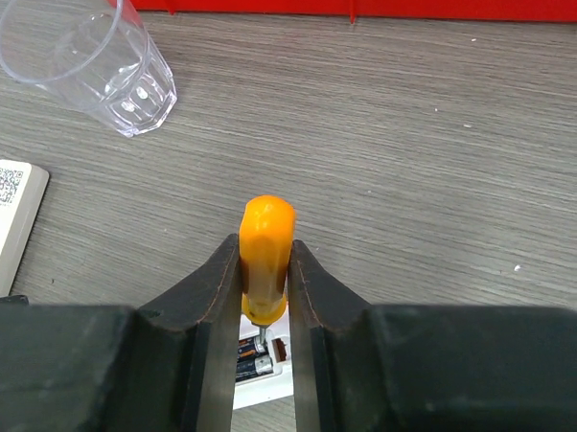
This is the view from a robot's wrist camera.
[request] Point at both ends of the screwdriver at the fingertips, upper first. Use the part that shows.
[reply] [268, 195] and [260, 343]
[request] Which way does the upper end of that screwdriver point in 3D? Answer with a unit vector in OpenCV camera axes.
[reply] [0.08, -0.67, -0.74]
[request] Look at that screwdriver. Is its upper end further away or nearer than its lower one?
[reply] Nearer.
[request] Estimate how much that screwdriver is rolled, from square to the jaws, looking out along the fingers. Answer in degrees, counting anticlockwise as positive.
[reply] -2
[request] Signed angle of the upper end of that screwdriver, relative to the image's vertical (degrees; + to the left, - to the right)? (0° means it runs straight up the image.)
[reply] -3
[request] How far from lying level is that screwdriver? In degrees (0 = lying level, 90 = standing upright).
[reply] 58 degrees.
